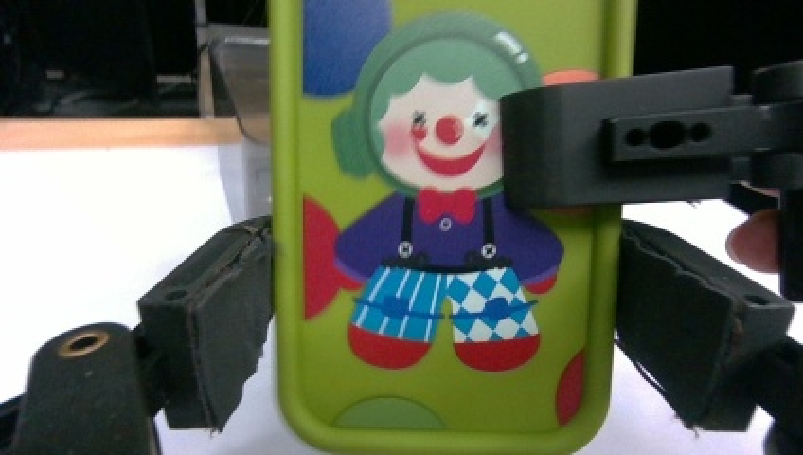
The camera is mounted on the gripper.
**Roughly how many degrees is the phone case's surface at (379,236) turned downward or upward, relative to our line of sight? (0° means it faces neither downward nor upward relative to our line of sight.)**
down by 9°

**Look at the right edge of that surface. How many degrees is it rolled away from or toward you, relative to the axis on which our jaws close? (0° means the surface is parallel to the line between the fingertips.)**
toward by 2°

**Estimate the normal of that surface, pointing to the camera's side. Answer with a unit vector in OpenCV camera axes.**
[-0.04, 0.13, -0.99]

